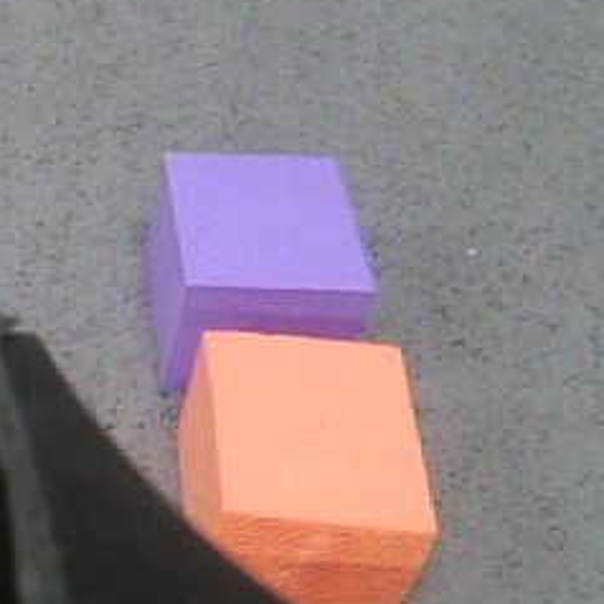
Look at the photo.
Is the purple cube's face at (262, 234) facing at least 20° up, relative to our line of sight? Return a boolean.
true
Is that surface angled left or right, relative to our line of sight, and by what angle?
14° right
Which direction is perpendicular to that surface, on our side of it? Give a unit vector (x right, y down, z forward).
(0.20, -0.62, -0.76)
